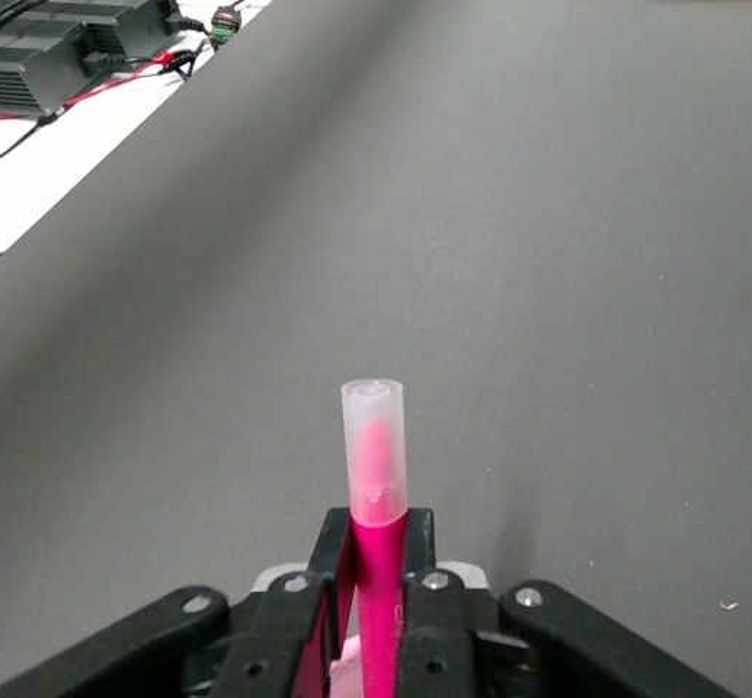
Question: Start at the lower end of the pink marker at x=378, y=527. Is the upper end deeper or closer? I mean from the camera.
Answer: closer

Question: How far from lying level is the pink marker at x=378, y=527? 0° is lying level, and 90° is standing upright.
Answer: 55°

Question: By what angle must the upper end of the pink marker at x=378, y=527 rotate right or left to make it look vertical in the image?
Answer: turn it right by 2°

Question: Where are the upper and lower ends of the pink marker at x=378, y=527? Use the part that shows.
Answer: x=373, y=379 and x=383, y=697

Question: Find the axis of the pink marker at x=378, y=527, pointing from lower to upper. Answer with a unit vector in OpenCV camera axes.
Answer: x=-0.03, y=-0.97, z=-0.25

